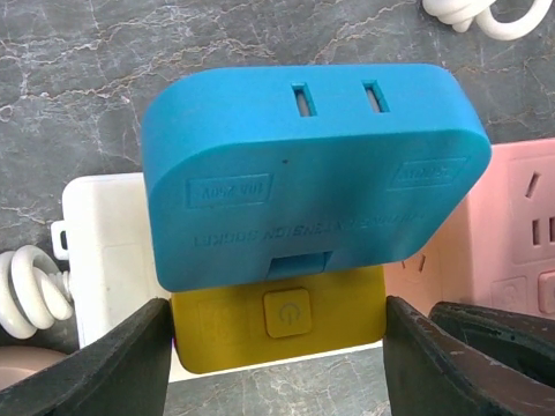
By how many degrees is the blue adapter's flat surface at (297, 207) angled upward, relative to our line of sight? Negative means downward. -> -57
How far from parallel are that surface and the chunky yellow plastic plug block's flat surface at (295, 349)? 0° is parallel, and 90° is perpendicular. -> 52°
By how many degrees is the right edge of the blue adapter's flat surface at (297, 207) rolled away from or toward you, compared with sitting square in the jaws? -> away from me by 11°
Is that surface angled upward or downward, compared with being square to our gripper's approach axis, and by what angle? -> downward by 11°
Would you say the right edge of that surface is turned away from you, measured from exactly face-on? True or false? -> true
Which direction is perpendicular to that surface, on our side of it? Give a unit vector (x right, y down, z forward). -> [0.20, 0.82, -0.53]
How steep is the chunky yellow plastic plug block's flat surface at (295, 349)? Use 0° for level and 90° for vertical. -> 5°
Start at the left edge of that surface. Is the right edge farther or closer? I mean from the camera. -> farther
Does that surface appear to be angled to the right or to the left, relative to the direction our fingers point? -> to the right
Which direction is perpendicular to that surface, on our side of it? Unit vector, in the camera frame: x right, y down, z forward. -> [0.23, 0.06, -0.97]
